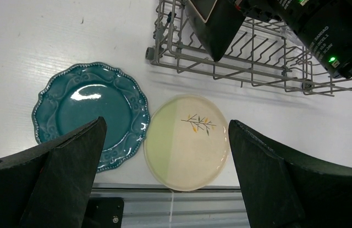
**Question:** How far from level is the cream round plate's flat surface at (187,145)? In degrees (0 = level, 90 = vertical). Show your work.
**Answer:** Normal (right, down, forward): x=0.37, y=-0.01, z=-0.93
Up: x=0.37, y=-0.01, z=-0.93
Result: 0°

